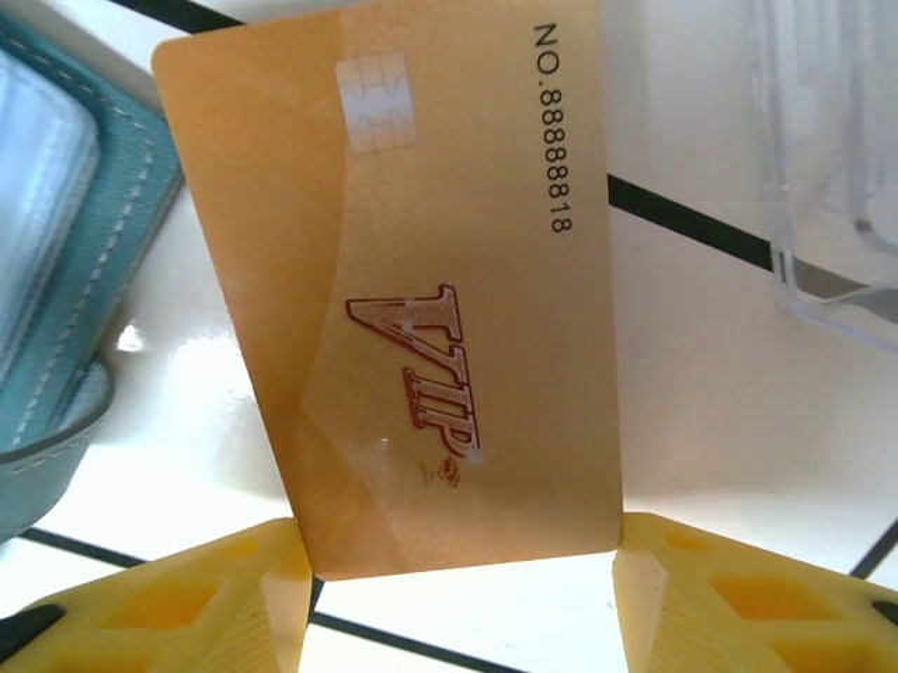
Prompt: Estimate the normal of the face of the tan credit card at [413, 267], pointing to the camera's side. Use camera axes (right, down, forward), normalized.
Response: (0.01, 0.36, -0.93)

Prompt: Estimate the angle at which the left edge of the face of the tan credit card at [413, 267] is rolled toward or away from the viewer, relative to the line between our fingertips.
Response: toward by 1°

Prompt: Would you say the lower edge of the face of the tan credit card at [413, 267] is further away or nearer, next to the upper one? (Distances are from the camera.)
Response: further away

